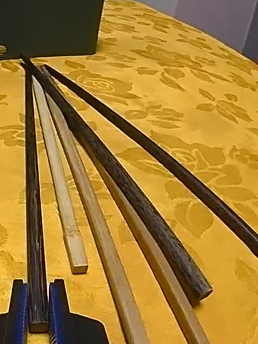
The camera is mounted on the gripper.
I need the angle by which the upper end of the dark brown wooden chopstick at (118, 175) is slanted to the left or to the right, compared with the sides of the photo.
37° to the left

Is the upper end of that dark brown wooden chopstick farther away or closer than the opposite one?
Farther away

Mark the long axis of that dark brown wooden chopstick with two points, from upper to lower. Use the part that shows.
(23, 58) and (205, 297)

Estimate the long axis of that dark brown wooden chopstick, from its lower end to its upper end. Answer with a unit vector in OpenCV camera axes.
x=-0.49, y=-0.61, z=0.61

